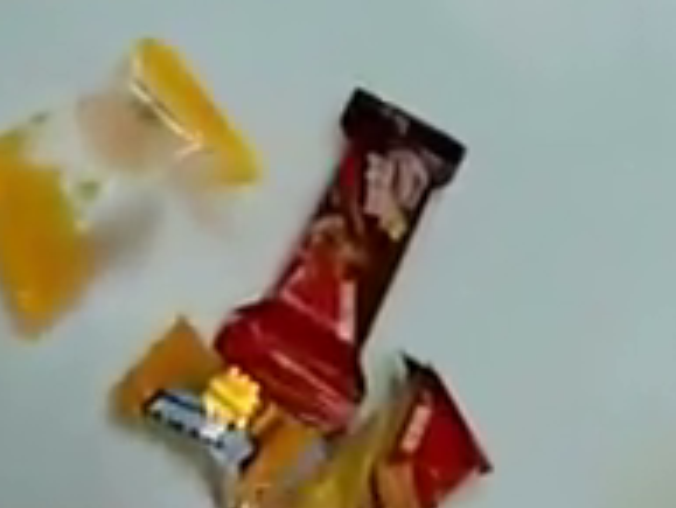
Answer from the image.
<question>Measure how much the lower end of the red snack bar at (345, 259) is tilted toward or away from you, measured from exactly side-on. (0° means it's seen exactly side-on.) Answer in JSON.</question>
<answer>{"direction": "toward", "degrees": 35}</answer>
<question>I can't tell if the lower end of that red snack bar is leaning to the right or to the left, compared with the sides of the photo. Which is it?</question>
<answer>left</answer>
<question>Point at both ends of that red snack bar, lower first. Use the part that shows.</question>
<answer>(268, 403) and (414, 112)</answer>
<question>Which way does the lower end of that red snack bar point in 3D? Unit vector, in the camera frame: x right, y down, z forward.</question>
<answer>(-0.39, 0.74, -0.55)</answer>
